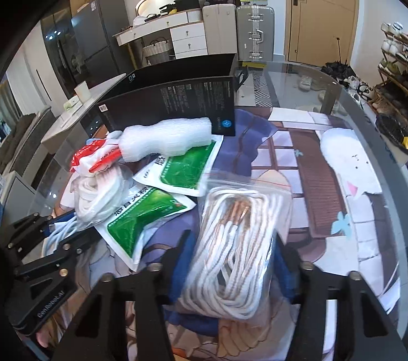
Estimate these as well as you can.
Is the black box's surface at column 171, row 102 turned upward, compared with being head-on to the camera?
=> no
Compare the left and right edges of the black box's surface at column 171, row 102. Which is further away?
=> the left edge
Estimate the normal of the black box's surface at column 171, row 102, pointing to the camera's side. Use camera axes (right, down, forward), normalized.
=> (-0.16, 0.80, -0.57)
